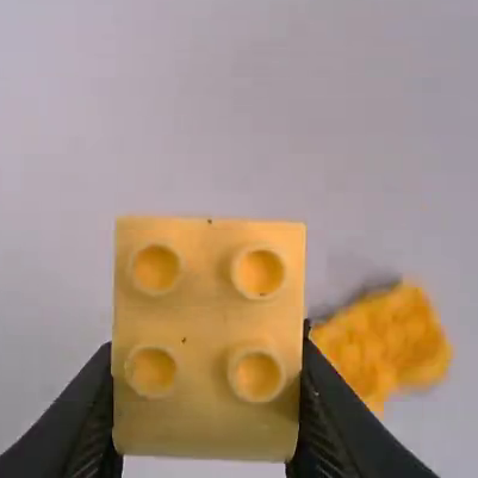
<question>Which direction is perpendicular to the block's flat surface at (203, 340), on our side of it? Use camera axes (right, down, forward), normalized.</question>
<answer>(0.05, 0.08, -1.00)</answer>
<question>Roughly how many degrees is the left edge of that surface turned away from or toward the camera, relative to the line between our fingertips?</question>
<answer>1 deg away from the camera</answer>
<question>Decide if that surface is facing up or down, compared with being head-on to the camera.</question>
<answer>down</answer>
